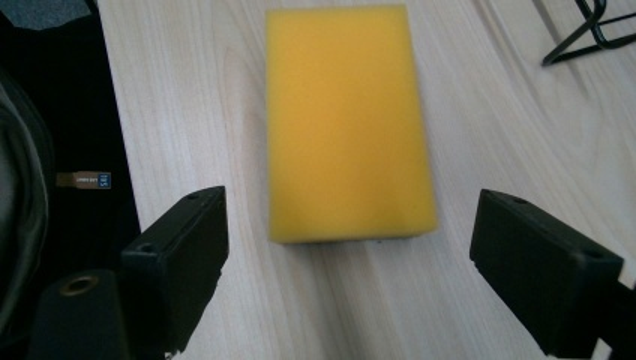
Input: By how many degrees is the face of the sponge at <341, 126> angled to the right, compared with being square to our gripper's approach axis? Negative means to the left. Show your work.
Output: Normal (right, down, forward): x=0.01, y=-0.22, z=-0.97
Fingers: x=-0.01, y=-0.31, z=0.95
Result: 0
